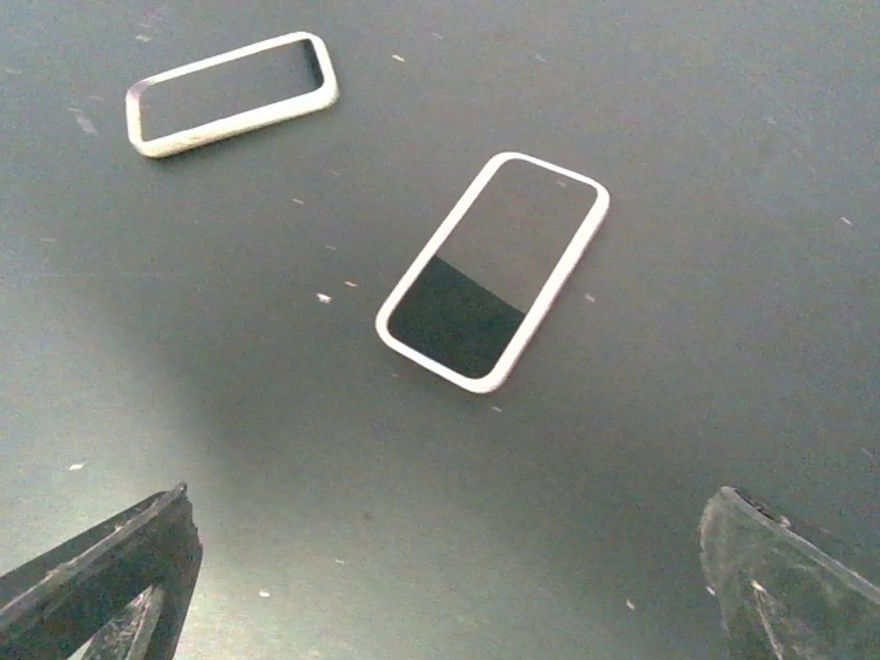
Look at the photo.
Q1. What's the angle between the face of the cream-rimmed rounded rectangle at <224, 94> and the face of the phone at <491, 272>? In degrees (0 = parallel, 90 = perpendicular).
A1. 1 deg

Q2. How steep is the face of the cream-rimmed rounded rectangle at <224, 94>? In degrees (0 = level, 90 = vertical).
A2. 1 deg

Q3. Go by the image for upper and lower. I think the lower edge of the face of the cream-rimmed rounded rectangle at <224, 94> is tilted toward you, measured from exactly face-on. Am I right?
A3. yes

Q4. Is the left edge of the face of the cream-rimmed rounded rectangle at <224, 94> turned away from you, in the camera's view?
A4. yes

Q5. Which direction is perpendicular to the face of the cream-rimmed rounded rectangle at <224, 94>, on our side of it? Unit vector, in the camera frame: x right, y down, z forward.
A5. (-0.09, -0.44, -0.89)

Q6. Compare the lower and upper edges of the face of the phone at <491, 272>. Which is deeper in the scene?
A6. the upper edge

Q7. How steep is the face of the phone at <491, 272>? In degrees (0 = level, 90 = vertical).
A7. 0 deg

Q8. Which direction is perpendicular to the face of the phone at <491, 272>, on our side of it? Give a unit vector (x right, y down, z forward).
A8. (-0.11, -0.45, -0.89)

